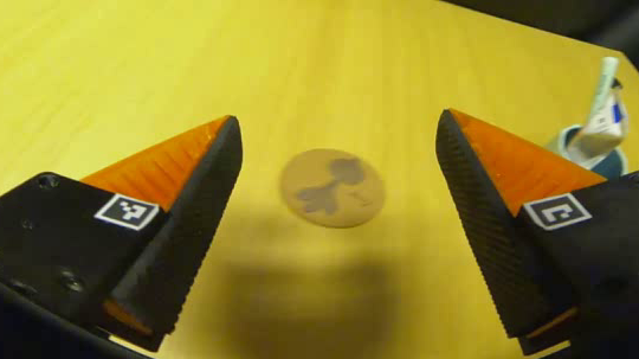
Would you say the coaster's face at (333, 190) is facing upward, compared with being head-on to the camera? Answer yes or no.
yes
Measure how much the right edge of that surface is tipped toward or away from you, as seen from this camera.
20° away
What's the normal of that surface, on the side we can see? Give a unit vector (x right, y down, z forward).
[0.29, -0.44, -0.85]
